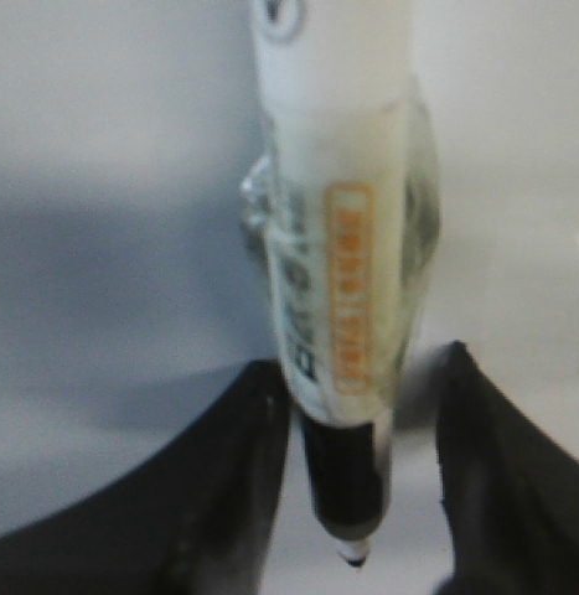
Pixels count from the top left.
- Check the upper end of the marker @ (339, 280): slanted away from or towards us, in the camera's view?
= Towards us
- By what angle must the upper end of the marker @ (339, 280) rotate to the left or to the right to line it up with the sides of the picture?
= Turn it 2° to the right
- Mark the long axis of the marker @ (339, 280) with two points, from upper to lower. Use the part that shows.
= (329, 0) and (349, 566)
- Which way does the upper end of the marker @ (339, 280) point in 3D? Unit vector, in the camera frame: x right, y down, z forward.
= [-0.08, -0.81, -0.58]
